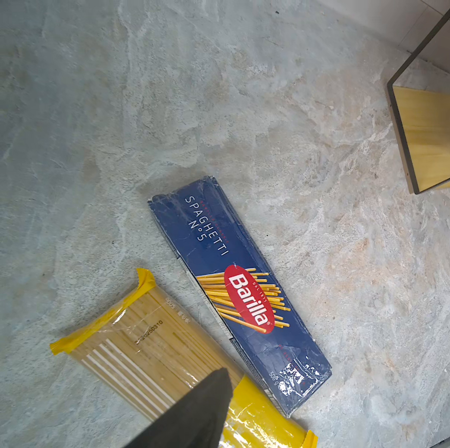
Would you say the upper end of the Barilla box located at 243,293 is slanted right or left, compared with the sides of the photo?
Left

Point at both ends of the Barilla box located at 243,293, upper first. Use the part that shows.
177,186 and 307,398

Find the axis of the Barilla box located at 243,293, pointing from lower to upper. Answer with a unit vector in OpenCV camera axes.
x=-0.49, y=-0.86, z=0.14

